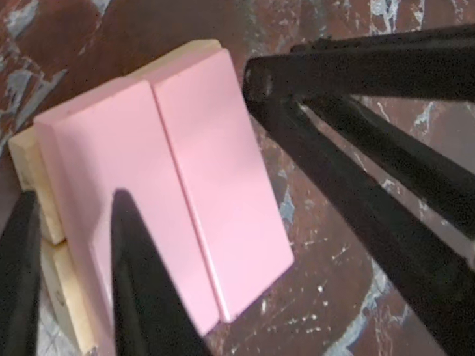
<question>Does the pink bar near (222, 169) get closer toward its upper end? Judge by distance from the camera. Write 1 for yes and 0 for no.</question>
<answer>1</answer>
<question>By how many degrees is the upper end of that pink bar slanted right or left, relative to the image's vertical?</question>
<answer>17° left</answer>
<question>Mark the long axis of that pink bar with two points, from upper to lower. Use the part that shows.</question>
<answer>(186, 53) and (267, 315)</answer>
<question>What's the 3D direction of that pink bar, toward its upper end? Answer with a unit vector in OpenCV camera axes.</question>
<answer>(-0.25, -0.88, -0.41)</answer>
